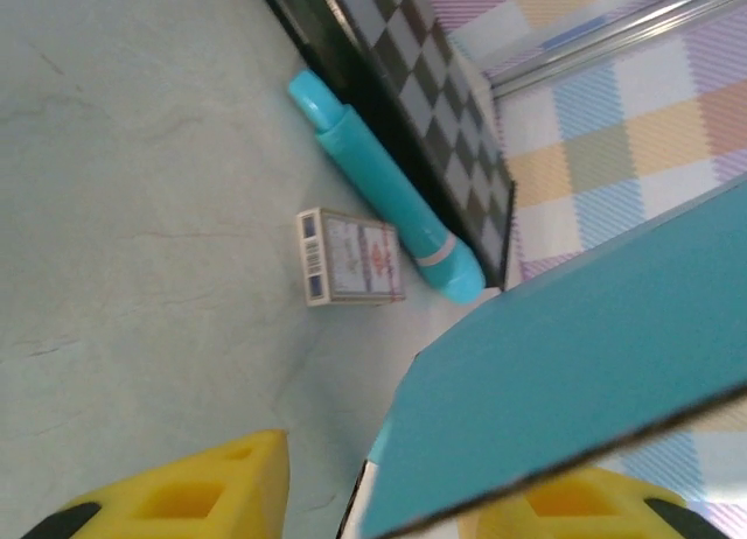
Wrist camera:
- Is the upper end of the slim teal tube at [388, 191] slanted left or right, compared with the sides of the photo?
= left
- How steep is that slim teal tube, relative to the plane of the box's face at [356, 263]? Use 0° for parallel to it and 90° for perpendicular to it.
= 3°
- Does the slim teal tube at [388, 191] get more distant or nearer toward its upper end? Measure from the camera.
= nearer
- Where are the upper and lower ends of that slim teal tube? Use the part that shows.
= [297, 76] and [474, 299]
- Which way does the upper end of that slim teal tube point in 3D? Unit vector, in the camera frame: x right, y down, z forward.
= [-0.58, -0.62, -0.53]
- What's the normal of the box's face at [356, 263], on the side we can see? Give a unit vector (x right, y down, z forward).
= [0.81, -0.20, -0.55]
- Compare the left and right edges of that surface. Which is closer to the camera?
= the left edge
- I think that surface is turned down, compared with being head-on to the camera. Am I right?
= no
